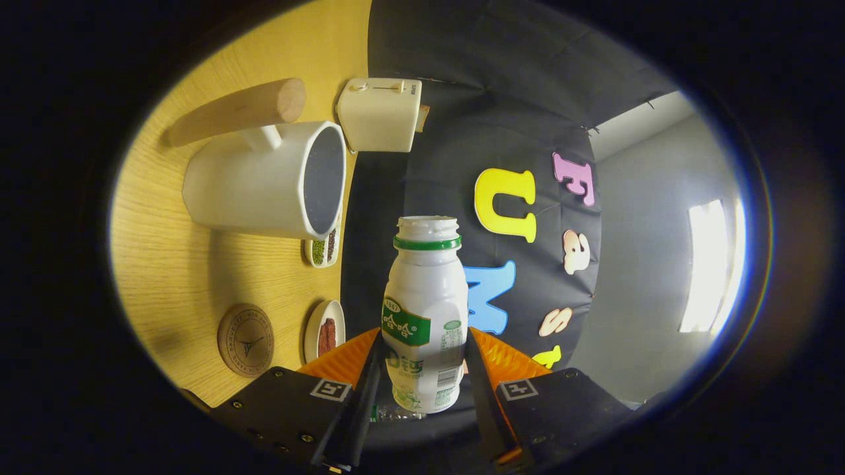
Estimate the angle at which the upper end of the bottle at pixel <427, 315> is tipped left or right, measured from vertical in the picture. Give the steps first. Ends: upper <432, 215>; lower <422, 413>
Result: 3° right
